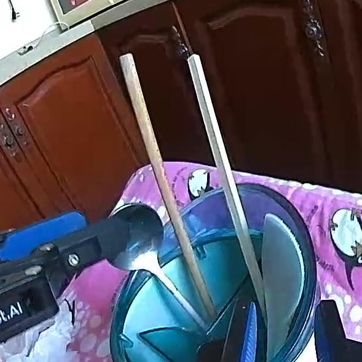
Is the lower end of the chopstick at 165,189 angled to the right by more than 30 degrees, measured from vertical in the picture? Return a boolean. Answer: False
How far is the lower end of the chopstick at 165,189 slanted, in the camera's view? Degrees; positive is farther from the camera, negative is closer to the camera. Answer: 6
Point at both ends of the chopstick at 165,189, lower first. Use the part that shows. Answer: 214,321 and 125,54
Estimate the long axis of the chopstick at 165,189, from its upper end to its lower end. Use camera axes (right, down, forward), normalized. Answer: x=0.31, y=0.95, z=0.08
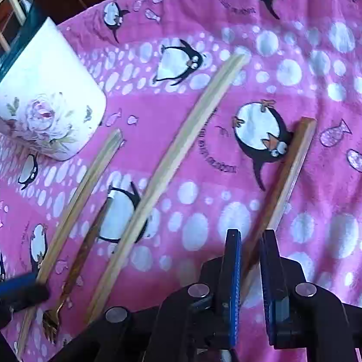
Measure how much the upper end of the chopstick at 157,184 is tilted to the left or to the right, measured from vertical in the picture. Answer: To the right by 29 degrees
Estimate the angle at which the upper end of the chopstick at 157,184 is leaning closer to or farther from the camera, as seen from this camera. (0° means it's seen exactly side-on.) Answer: Farther from the camera by 5 degrees
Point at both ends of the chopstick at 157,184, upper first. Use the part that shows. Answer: 242,51 and 89,324
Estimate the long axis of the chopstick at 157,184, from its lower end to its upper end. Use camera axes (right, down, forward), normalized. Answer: x=0.49, y=-0.86, z=0.12
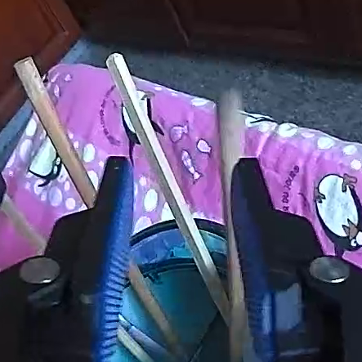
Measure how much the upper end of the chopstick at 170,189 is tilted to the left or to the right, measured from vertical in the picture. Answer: To the left by 24 degrees
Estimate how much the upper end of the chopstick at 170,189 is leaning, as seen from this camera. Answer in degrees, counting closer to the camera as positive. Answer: 22
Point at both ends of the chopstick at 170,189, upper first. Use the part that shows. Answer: 111,54 and 232,321
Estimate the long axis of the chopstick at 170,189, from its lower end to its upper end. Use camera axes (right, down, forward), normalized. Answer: x=-0.37, y=-0.86, z=-0.34
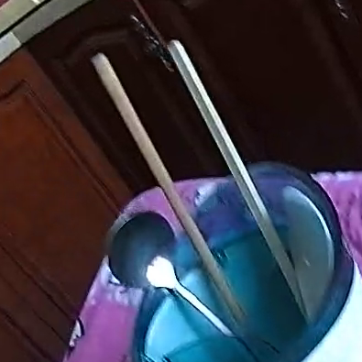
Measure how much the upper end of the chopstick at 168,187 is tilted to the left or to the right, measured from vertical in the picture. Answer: To the left by 28 degrees
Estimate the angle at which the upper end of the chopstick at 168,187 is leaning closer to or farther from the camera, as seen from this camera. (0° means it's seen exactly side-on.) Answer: 0 degrees
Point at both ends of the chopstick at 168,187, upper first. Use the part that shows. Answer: 96,54 and 241,322
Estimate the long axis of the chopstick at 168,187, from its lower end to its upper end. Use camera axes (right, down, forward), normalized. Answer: x=-0.48, y=-0.88, z=0.01
